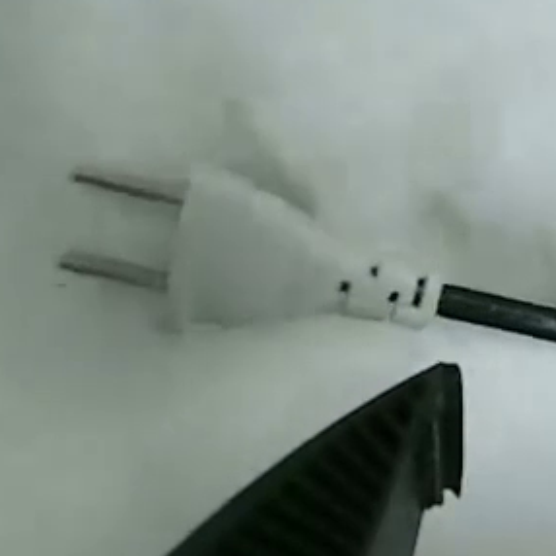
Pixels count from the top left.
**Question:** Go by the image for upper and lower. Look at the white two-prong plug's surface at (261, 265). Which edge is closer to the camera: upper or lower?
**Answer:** upper

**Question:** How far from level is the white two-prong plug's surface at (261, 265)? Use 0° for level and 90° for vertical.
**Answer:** 2 degrees

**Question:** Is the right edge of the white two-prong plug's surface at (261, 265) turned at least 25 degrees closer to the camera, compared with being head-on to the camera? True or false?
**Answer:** false

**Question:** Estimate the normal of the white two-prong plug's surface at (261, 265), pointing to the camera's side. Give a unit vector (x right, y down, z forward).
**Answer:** (-0.19, 0.44, -0.88)

